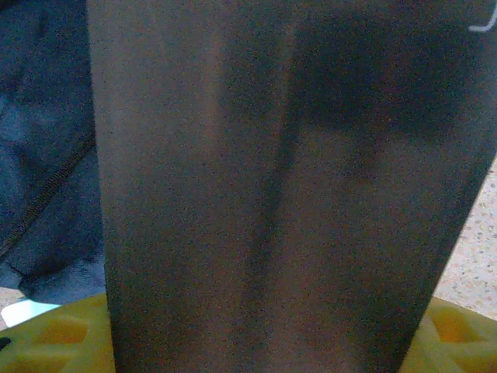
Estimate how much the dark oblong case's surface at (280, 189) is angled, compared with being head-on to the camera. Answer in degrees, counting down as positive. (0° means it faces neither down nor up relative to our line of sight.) 21
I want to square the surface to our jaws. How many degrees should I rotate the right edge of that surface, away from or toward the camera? turn it away from the camera by 2°
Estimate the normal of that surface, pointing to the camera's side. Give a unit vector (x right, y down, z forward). x=-0.05, y=0.35, z=-0.94
